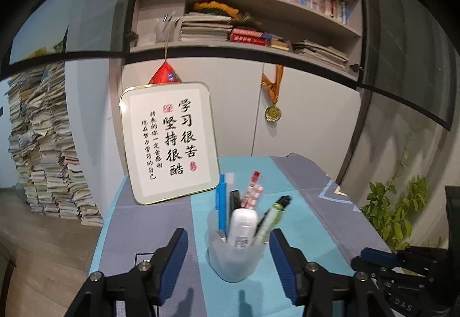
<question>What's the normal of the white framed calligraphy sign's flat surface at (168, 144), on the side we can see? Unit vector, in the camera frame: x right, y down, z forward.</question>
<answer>[0.44, 0.01, -0.90]</answer>
